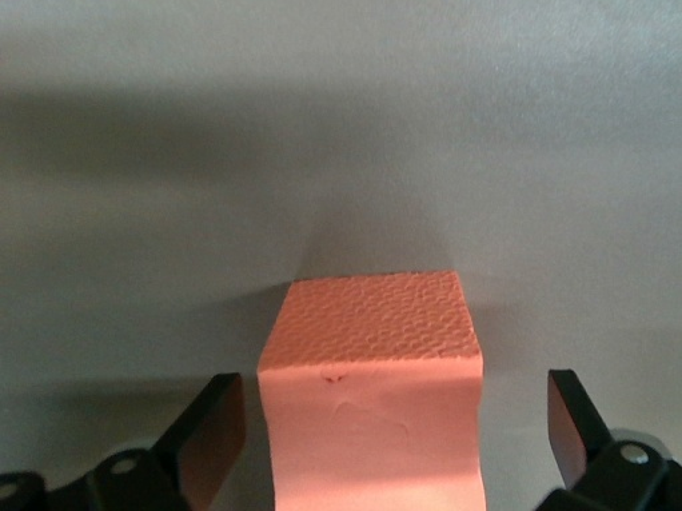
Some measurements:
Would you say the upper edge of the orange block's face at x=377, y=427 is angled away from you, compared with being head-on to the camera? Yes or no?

No.

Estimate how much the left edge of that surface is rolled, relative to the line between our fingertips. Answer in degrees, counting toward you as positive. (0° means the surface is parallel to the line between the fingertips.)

3

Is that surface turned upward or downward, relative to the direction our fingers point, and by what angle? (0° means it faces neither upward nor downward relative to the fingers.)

4 degrees downward.

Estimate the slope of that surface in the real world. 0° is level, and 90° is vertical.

2 degrees.

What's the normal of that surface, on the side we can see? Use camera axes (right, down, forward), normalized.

[-0.11, 0.30, -0.95]

